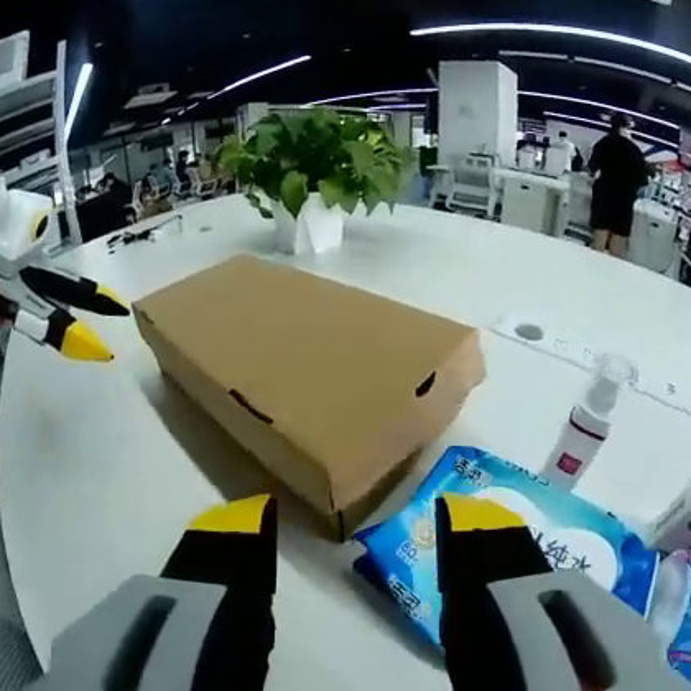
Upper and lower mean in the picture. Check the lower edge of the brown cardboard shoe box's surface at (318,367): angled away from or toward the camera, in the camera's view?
Toward.

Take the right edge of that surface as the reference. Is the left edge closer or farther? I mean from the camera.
Farther.

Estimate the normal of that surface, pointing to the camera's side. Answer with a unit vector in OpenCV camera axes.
[-0.07, -0.82, -0.57]

